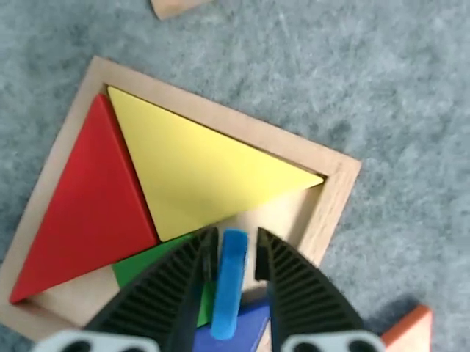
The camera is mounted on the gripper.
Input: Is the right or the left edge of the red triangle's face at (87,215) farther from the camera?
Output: the left edge
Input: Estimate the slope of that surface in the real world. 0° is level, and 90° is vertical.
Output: 1°
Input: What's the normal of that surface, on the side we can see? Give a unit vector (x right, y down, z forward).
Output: x=-0.13, y=-0.06, z=-0.99
